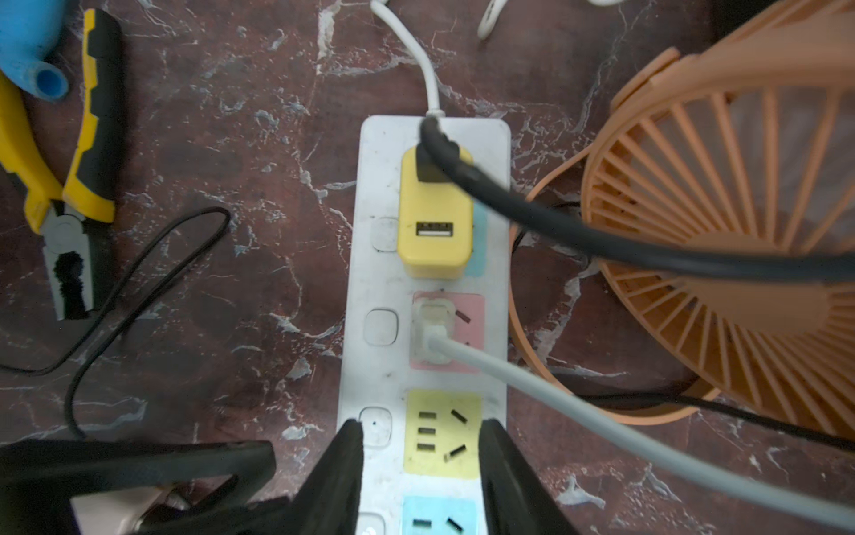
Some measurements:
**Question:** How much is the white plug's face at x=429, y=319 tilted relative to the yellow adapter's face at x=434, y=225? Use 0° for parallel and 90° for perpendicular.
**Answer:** 2 degrees

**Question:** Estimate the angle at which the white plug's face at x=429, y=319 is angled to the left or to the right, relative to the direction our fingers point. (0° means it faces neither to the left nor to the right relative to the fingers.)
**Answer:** 4 degrees left

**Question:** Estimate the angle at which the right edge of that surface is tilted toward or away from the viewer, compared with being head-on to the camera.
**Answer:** 2 degrees toward

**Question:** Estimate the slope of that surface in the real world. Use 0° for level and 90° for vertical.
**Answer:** 5 degrees

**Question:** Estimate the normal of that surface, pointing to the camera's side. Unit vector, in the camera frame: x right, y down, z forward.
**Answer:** x=-0.05, y=-0.07, z=-1.00

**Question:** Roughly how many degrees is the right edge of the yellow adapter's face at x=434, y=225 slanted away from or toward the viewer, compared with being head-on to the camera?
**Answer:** 1 degree toward

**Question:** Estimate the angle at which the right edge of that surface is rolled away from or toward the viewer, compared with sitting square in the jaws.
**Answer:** 3 degrees toward

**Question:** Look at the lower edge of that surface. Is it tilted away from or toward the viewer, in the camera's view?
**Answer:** toward

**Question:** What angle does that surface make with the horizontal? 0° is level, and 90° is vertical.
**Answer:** 4 degrees

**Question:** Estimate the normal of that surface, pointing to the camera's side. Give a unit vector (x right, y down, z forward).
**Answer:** x=-0.03, y=-0.09, z=-1.00

